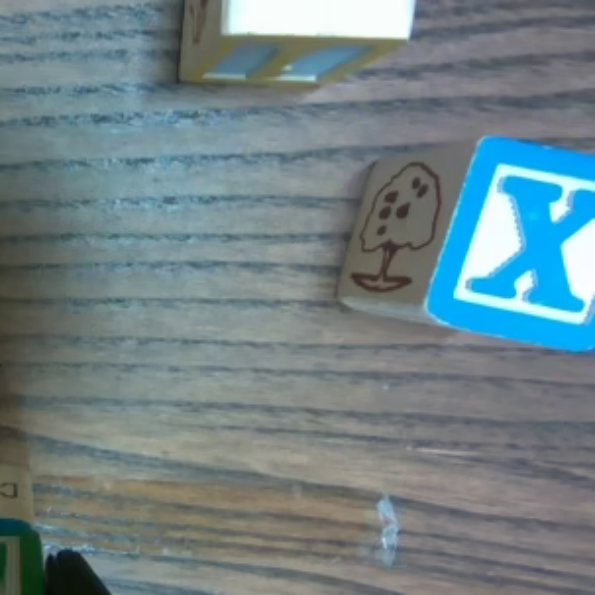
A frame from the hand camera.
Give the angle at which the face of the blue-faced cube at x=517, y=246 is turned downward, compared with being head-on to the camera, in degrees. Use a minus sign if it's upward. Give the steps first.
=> Normal (right, down, forward): [0.40, 0.07, -0.92]
Result: 1
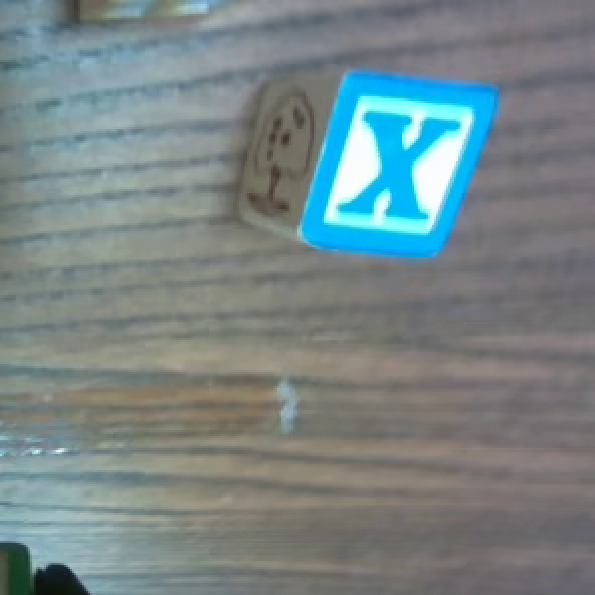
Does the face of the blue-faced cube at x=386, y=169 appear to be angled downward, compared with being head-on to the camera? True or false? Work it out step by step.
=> Normal (right, down, forward): [0.45, 0.27, -0.85]
Result: true
